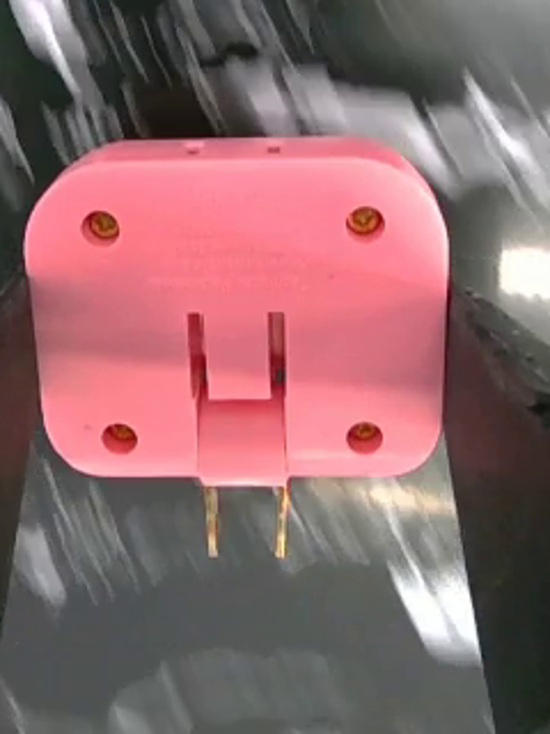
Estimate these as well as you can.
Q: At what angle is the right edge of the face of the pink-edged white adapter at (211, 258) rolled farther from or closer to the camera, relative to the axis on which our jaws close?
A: 3 degrees closer
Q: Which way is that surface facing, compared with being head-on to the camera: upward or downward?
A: down
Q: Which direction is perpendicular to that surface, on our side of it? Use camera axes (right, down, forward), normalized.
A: [-0.03, 0.46, -0.89]
